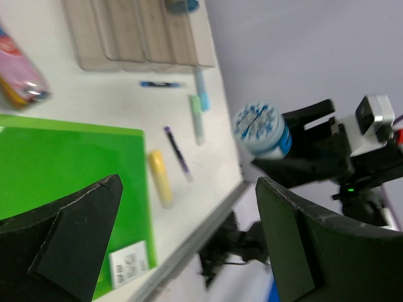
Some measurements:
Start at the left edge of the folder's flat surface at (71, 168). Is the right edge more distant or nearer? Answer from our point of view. More distant
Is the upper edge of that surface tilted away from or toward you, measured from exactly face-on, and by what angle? Away from me by 3 degrees
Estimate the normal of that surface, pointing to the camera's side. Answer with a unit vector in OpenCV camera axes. [0.84, -0.10, -0.54]
